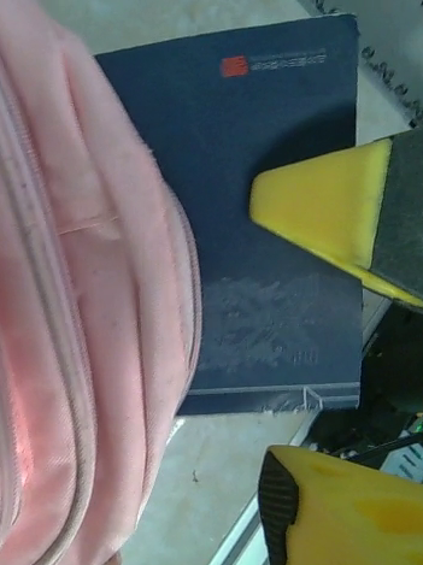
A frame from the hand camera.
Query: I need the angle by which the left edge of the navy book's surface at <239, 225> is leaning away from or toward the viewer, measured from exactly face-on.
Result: toward by 6 degrees
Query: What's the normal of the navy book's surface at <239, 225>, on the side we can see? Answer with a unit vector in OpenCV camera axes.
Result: x=0.04, y=0.18, z=-0.98
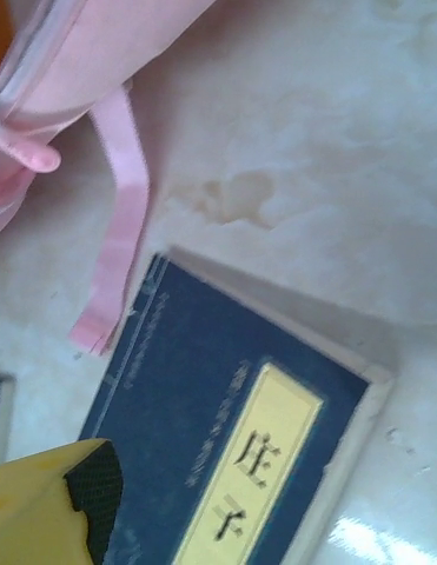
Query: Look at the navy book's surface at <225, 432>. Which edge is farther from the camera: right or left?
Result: left
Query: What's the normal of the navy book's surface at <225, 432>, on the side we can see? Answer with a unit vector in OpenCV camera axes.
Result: x=-0.66, y=-0.17, z=-0.73
